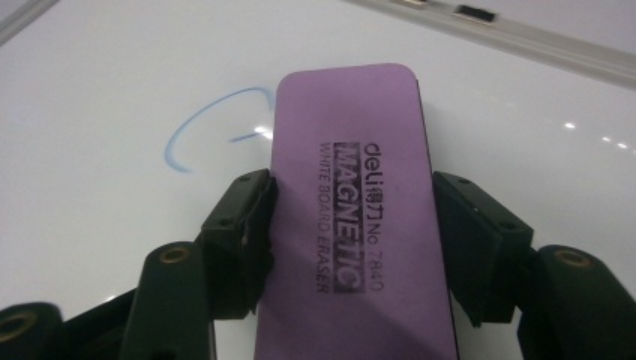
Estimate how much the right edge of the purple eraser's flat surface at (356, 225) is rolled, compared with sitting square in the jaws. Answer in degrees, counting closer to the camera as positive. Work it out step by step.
Normal (right, down, forward): x=-0.12, y=-0.37, z=-0.92
Line between the fingertips: x=1.00, y=0.01, z=0.01
Result: 7
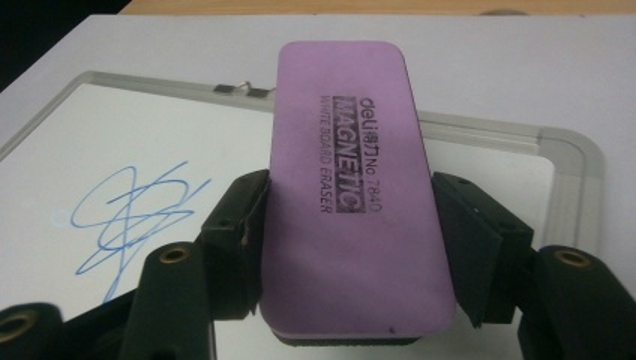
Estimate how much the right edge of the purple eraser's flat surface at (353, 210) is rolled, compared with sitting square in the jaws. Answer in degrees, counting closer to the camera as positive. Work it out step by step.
Normal (right, down, forward): x=-0.02, y=-0.47, z=-0.88
Line between the fingertips: x=1.00, y=0.01, z=0.01
Result: 2
